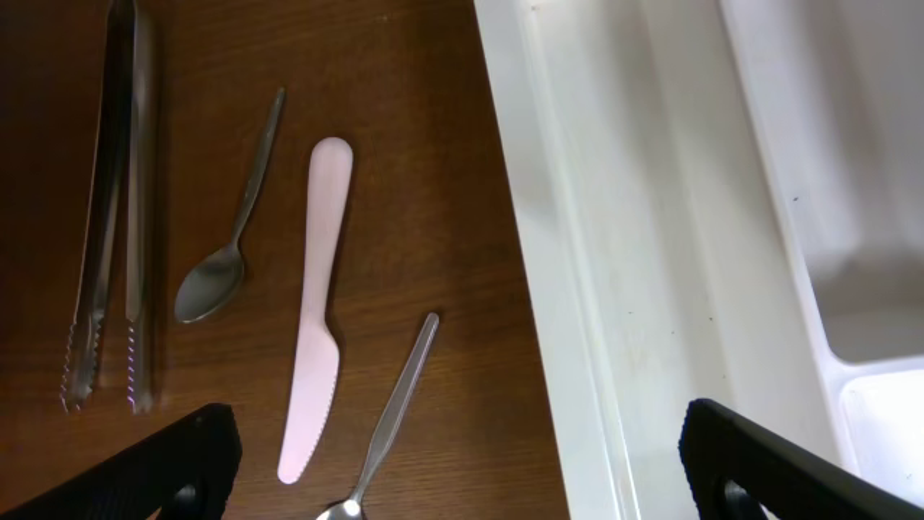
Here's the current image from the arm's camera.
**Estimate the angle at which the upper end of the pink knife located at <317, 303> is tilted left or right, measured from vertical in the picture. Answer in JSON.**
{"direction": "right", "degrees": 5}

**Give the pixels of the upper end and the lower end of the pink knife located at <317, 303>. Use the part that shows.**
<332, 137> and <302, 482>

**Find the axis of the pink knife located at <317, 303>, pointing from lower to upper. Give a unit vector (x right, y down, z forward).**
[0.06, -0.99, 0.09]

